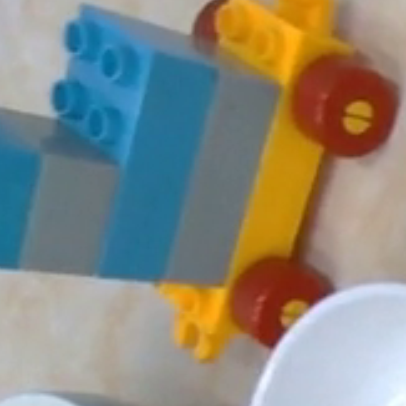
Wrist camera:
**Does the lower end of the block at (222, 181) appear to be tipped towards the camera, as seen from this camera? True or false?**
False

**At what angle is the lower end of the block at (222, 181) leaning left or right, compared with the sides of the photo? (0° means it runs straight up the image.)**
16° left

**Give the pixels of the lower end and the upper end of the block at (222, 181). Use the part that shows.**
(191, 288) and (253, 72)

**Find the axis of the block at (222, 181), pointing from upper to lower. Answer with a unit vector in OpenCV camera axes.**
[-0.29, 0.91, 0.29]

